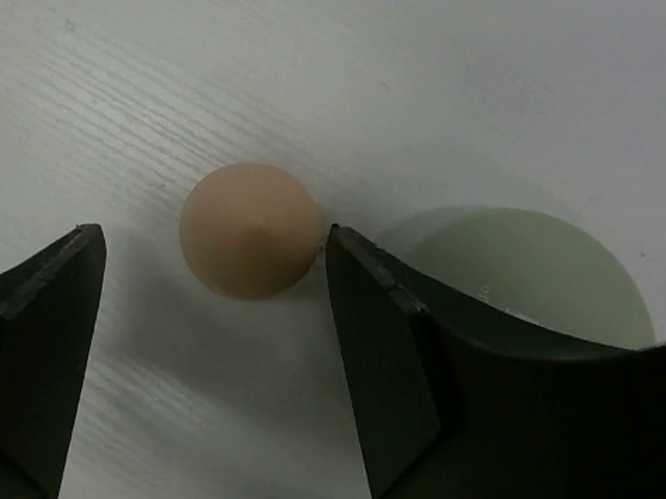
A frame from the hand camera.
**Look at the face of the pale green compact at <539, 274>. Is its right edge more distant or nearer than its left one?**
more distant

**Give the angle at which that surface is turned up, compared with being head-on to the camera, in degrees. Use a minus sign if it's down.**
-7

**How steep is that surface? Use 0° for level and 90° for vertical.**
1°

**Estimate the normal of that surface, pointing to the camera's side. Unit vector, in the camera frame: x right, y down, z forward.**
x=0.20, y=0.09, z=-0.98

